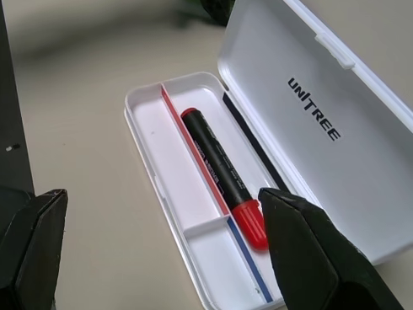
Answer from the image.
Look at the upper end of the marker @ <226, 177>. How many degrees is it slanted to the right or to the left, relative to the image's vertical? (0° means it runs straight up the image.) To the left by 29°.
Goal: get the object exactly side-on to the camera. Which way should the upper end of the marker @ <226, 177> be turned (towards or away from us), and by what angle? Turn it towards us by 25°.
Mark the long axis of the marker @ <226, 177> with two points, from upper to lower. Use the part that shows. <187, 109> and <266, 249>
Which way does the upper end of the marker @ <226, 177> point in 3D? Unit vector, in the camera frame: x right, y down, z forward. (-0.42, -0.77, 0.48)
